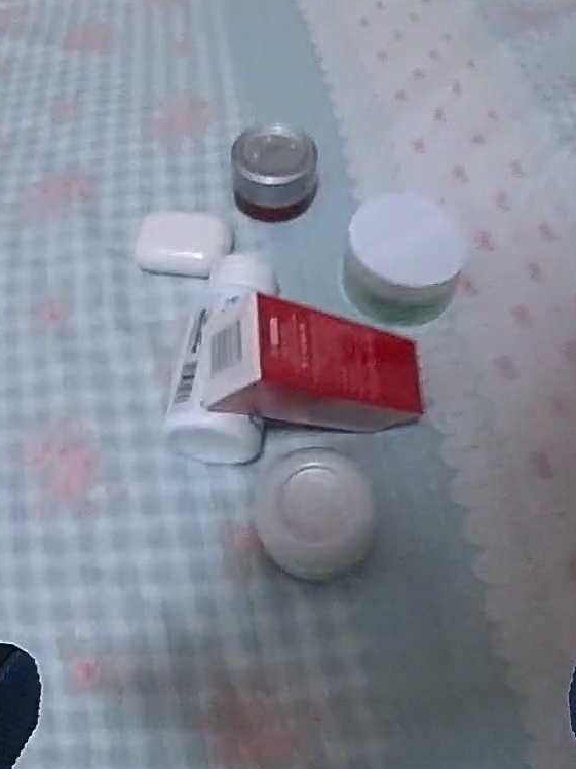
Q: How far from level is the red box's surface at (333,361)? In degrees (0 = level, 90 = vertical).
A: 32°.
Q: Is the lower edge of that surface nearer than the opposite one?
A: Yes.
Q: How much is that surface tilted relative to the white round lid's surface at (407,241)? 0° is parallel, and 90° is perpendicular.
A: 35°.
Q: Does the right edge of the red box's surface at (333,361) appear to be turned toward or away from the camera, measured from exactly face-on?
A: Away.
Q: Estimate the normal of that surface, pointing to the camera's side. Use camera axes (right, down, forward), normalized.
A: [0.56, -0.27, -0.78]
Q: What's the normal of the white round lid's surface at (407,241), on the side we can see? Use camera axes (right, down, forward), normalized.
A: [-0.01, -0.47, -0.88]
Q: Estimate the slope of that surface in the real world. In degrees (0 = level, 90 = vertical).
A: 4°.
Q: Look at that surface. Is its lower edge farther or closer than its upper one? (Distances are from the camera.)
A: Closer.
